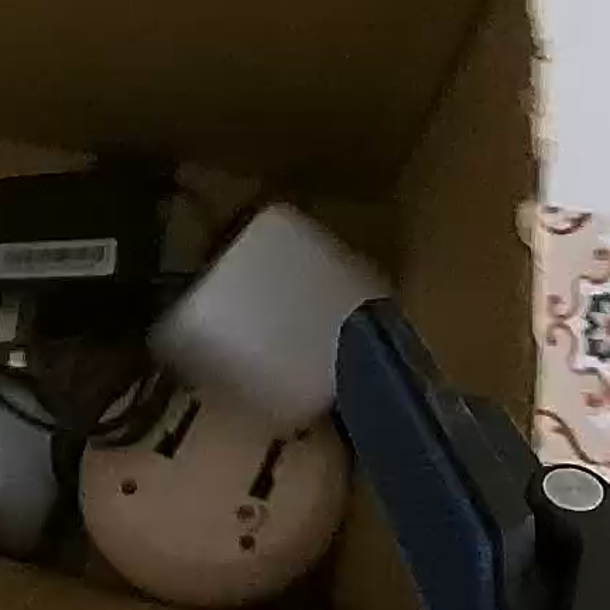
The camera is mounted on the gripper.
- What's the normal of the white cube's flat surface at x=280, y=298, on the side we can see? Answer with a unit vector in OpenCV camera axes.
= (0.29, -0.30, -0.91)
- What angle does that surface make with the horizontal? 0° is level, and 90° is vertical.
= 10°.
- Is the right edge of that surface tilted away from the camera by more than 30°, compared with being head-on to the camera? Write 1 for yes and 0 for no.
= 0
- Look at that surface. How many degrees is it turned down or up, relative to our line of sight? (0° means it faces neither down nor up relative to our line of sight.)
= Up by 19°.
